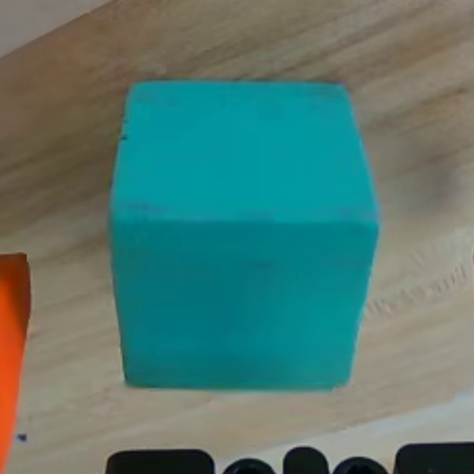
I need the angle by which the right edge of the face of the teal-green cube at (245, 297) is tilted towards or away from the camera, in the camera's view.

Away from the camera by 3°

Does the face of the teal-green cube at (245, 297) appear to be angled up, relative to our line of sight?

No

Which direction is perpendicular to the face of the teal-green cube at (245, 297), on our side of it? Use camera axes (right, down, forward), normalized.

(0.03, 0.64, -0.76)

